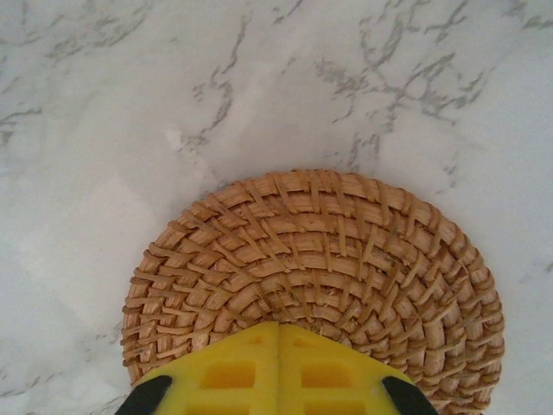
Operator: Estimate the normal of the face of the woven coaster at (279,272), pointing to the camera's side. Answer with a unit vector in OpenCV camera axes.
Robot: x=-0.12, y=0.28, z=-0.95
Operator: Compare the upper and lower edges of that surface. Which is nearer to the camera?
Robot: The upper edge
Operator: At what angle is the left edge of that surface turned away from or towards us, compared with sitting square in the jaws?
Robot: 6° away from us
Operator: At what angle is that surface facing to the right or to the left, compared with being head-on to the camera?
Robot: 7° to the left
